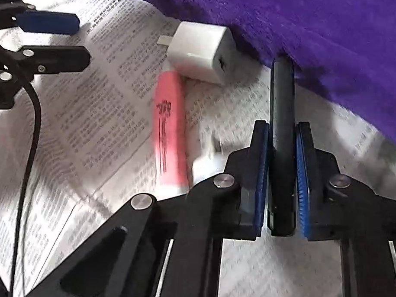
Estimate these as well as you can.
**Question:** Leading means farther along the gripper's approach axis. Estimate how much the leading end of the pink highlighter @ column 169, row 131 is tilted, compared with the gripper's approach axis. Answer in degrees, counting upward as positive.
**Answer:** 45

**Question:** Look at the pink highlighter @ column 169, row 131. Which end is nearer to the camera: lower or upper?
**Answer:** lower

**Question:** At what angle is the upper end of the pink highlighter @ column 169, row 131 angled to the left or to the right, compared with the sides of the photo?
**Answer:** 1 degree left

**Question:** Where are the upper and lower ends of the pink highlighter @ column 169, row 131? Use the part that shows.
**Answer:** column 170, row 69 and column 173, row 192

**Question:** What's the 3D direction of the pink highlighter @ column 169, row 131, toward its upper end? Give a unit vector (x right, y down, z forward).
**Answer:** [-0.05, -0.97, 0.22]

